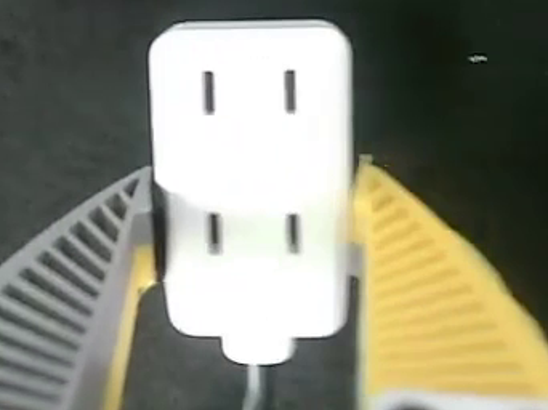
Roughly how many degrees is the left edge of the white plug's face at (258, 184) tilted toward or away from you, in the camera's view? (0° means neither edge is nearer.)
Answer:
1° away
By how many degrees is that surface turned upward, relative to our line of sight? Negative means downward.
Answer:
-14
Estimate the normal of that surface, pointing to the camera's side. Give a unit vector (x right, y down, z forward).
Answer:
[0.00, 0.27, -0.96]
